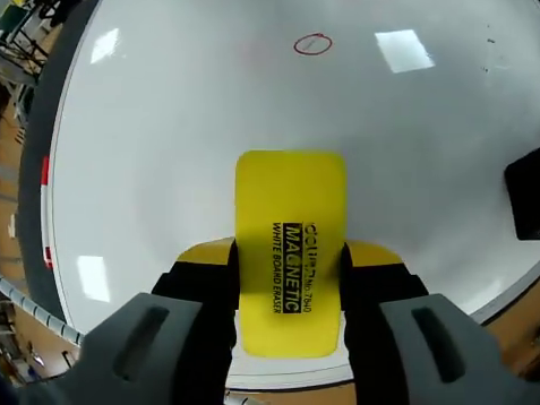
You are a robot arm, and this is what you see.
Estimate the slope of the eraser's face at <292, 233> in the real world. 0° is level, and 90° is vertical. 8°
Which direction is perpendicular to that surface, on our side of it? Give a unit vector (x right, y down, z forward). x=-0.05, y=-0.01, z=-1.00
